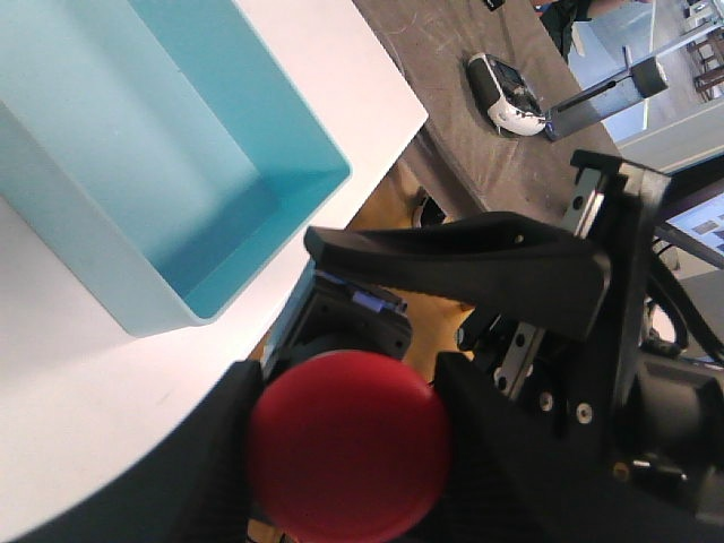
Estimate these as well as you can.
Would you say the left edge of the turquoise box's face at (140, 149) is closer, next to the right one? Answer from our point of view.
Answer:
Yes.
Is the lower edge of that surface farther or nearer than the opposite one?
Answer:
Nearer.
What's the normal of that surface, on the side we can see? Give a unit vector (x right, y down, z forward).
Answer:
x=0.70, y=-0.27, z=-0.66
